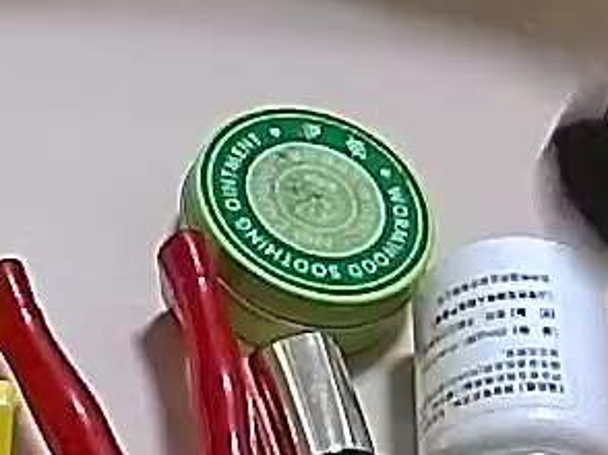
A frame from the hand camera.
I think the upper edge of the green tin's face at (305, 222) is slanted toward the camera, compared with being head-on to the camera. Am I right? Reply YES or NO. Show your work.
Normal (right, down, forward): [0.27, -0.62, -0.73]
Result: NO
